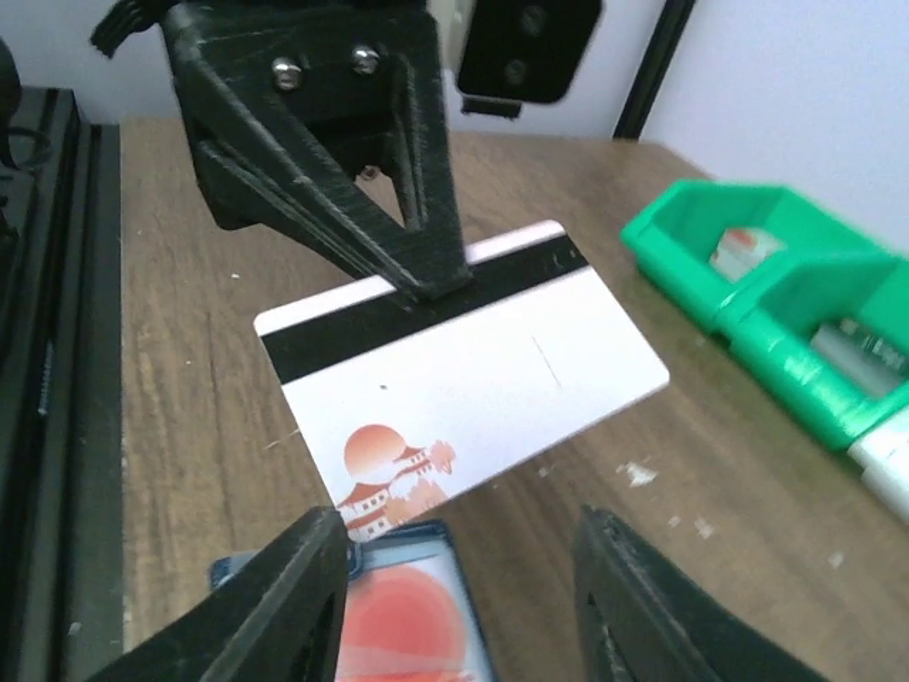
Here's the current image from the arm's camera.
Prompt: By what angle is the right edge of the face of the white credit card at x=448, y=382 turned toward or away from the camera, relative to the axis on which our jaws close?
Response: 12 degrees away

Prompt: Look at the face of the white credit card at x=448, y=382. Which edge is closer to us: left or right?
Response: left

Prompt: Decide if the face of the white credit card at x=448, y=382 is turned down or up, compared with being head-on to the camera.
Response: up

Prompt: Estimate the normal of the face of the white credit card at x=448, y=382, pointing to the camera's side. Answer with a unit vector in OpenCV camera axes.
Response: x=0.21, y=-0.45, z=-0.87

